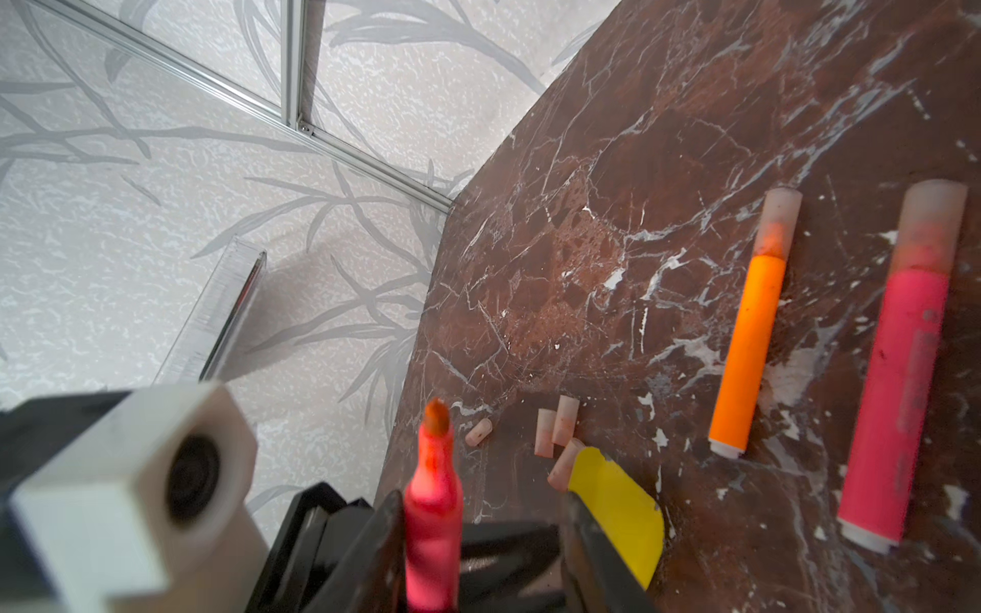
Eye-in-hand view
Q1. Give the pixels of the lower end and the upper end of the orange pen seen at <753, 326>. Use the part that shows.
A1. <723, 456> and <785, 188>

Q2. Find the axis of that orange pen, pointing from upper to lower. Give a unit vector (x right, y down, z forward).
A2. (-0.31, 0.94, -0.12)

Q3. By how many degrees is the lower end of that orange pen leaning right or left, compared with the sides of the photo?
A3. Left by 13°

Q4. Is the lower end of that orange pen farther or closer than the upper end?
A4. Closer

